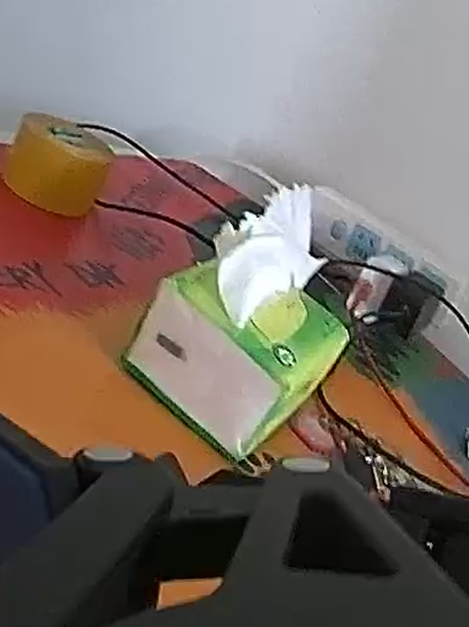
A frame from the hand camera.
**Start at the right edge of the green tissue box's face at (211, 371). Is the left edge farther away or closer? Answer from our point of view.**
farther away

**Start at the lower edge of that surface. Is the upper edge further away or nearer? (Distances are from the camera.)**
nearer

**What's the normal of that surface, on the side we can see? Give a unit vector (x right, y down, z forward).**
(-0.37, 0.19, -0.91)

